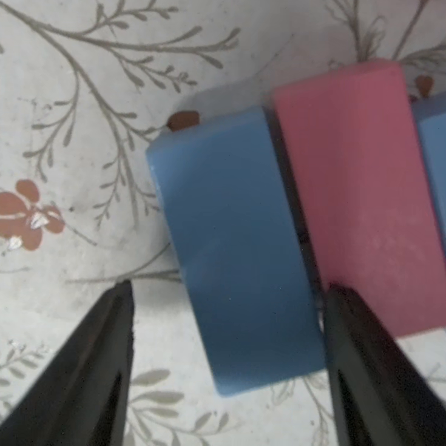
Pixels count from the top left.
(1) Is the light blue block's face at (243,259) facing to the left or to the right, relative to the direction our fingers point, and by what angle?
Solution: To the left by 2°.
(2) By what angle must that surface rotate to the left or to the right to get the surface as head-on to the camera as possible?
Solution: Turn it to the right by 1°.
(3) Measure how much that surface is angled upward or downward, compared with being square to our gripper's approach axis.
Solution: Upward by 19°.
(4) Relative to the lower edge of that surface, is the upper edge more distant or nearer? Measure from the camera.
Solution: Nearer.
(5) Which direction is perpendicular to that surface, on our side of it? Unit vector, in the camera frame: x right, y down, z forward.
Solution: x=-0.06, y=0.43, z=-0.90
